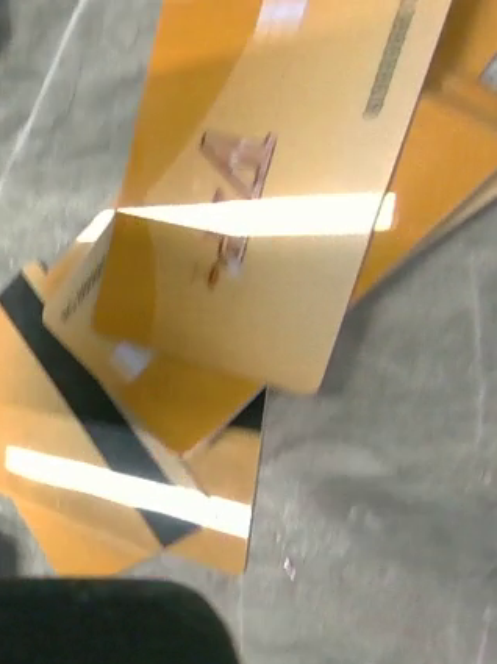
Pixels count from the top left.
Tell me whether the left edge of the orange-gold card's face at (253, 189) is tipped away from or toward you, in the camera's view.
away from me

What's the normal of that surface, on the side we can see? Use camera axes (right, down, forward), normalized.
(-0.35, 0.06, -0.93)

